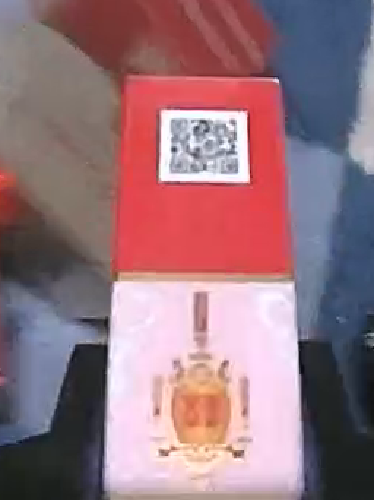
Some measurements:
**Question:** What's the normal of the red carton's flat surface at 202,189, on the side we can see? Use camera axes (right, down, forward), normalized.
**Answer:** (0.02, -0.44, -0.90)

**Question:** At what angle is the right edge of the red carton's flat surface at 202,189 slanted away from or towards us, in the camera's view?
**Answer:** 2° away

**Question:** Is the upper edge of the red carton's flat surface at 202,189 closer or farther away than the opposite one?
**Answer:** Farther away

